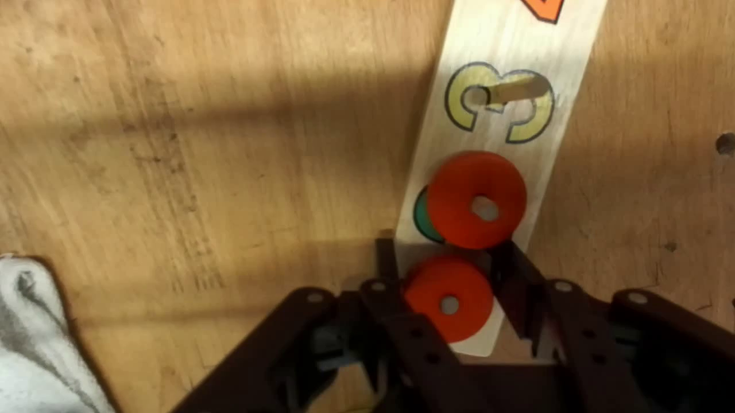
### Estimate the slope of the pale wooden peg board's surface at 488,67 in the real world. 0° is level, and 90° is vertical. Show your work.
Normal (right, down, forward): (0.08, 0.19, -0.98)
Up: (0.06, 0.22, -0.97)
Result: 2 degrees

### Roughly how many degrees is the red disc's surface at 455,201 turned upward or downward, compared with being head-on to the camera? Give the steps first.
Normal (right, down, forward): (-0.05, 0.14, -0.99)
Result: down by 8 degrees

